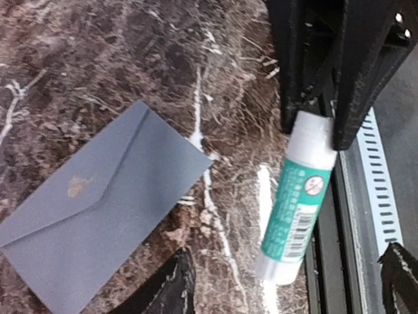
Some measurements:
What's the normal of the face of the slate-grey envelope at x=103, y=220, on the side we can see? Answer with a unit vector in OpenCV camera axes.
(0.14, -0.41, -0.90)
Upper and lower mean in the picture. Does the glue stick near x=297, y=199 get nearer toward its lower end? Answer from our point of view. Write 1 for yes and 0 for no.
0
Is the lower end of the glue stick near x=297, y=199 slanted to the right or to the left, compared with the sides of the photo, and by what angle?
17 deg left
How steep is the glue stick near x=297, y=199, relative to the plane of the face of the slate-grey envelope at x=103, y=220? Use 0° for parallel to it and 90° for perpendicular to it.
40 deg
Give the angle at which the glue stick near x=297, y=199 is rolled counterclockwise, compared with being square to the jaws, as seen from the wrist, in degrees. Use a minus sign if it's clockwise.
-17
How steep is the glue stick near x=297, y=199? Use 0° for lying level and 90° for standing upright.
41 deg
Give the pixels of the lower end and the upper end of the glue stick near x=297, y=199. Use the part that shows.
x=271, y=282 and x=321, y=116
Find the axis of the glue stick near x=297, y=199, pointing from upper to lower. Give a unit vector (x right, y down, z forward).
(-0.23, 0.94, 0.25)
